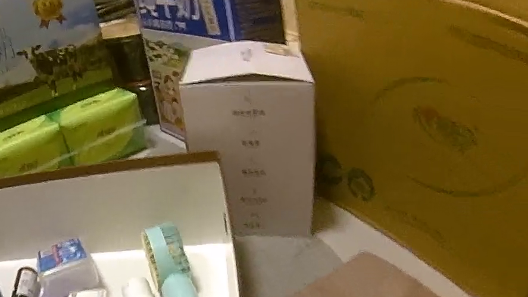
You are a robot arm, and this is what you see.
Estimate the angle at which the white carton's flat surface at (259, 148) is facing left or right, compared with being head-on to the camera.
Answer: 1 degree right
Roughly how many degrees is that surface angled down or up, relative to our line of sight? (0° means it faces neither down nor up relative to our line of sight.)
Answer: 26 degrees down
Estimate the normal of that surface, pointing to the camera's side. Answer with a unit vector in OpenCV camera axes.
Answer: x=0.02, y=0.45, z=-0.90
